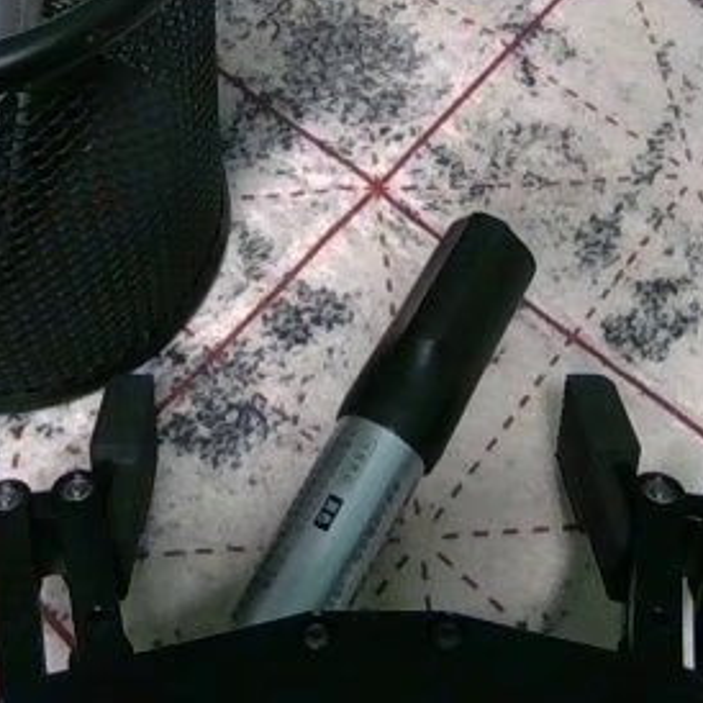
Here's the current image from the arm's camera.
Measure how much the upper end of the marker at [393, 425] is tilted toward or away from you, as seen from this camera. Away from me by 17°.
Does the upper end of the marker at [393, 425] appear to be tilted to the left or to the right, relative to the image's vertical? To the right.
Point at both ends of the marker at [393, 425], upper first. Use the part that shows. [504, 223] and [270, 648]
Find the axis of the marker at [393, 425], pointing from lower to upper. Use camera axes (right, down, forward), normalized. x=0.50, y=-0.81, z=0.31
